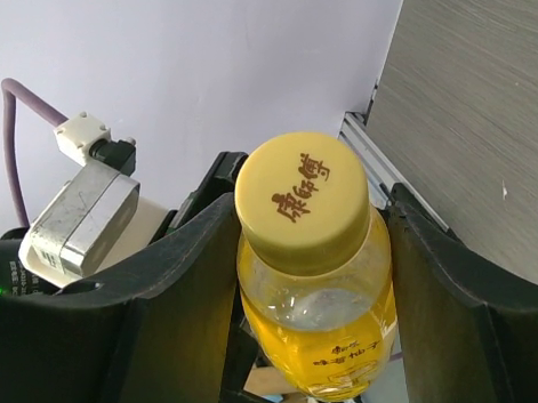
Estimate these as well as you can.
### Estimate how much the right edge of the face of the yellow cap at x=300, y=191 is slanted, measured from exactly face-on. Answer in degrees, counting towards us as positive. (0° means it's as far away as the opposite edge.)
5

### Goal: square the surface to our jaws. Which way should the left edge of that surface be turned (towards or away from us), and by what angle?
Turn it towards us by 3°.

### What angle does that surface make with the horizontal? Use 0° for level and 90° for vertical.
68°.

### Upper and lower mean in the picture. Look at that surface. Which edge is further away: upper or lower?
Upper.

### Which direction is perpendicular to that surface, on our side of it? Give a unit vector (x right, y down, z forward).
[-0.14, -0.48, -0.86]

